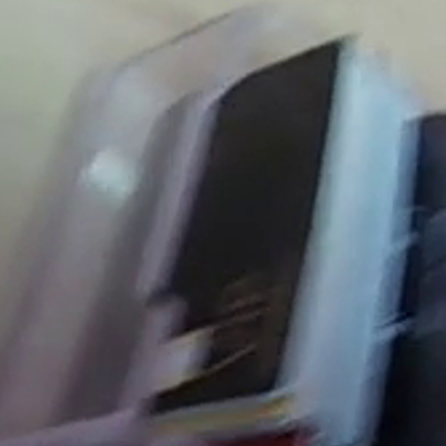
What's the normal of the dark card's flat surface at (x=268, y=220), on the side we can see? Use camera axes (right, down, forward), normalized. [-0.52, -0.63, -0.57]
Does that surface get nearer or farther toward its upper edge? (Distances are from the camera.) farther
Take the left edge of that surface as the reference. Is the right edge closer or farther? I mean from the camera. closer
